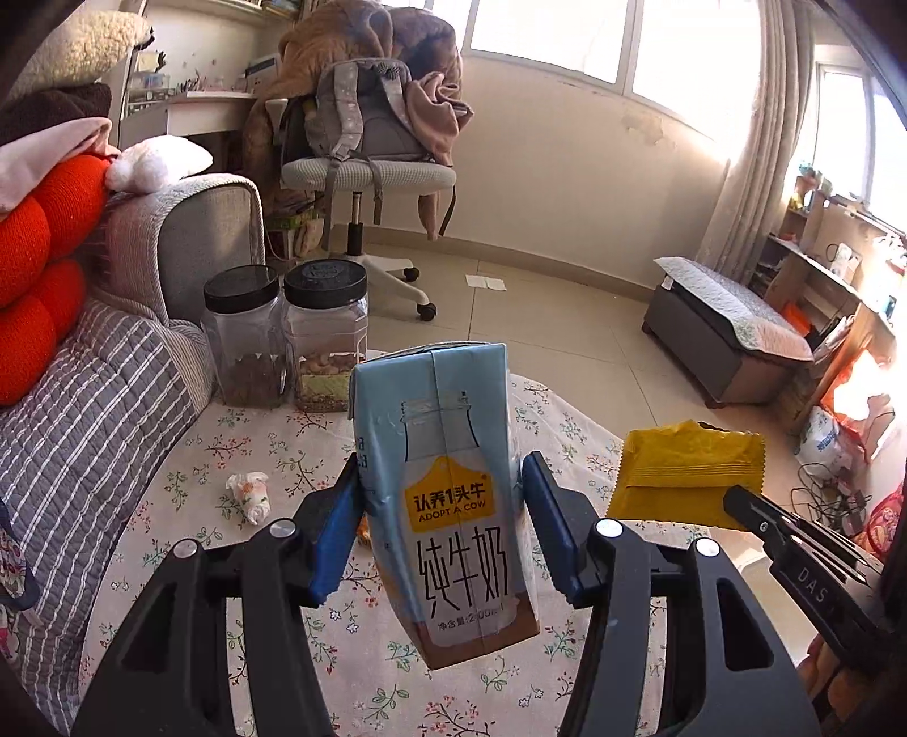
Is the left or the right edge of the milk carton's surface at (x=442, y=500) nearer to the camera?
the left edge

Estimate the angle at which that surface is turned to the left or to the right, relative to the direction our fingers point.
9° to the right

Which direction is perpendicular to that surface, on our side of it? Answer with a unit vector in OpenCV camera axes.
x=0.17, y=-0.06, z=-0.98

